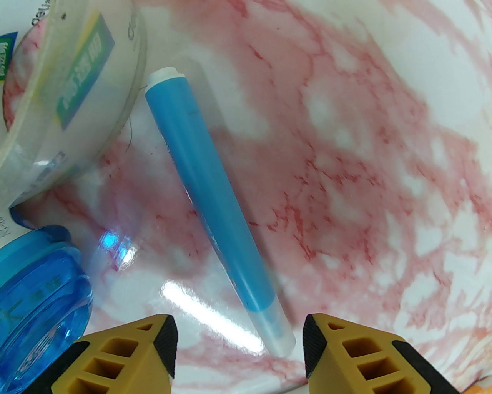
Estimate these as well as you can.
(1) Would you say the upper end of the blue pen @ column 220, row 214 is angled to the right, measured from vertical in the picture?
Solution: nope
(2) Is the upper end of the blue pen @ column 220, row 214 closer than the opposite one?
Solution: yep
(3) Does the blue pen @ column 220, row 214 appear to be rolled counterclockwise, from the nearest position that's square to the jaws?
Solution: yep
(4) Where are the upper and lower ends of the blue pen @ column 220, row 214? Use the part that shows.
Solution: column 160, row 69 and column 286, row 356
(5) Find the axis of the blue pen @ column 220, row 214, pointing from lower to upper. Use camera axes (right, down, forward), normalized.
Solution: (-0.36, -0.90, -0.25)
